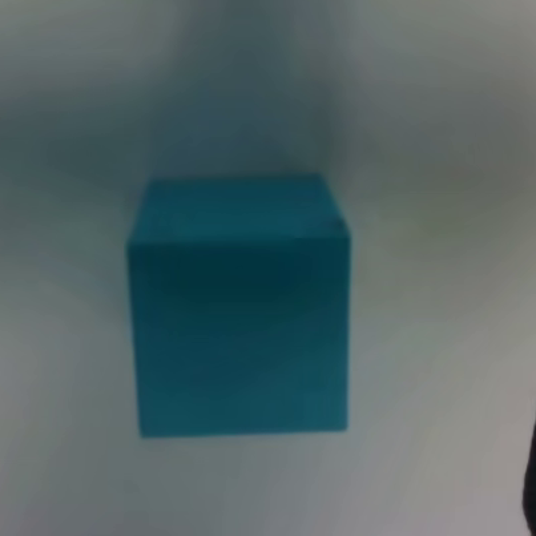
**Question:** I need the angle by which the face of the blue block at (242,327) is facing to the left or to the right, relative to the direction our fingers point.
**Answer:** 2° to the left

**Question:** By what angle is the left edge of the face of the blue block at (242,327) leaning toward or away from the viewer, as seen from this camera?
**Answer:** 0°

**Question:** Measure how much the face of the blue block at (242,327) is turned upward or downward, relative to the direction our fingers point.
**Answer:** 5° upward

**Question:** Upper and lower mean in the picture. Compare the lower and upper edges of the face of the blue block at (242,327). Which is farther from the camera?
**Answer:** the lower edge

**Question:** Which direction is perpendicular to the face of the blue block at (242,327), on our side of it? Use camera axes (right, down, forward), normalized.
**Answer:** x=0.04, y=0.37, z=-0.93

